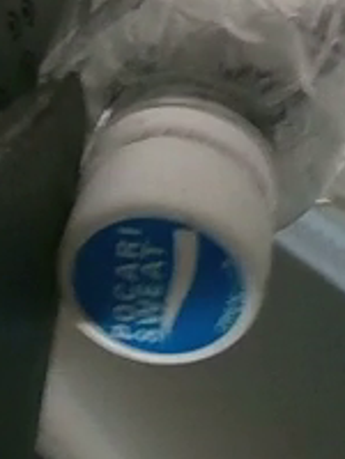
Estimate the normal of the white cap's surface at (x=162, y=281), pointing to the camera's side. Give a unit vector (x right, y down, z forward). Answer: (-0.11, 0.58, -0.81)
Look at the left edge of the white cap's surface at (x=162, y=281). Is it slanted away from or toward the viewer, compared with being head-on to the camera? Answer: away
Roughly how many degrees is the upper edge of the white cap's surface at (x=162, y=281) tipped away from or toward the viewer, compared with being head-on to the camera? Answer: 38° toward
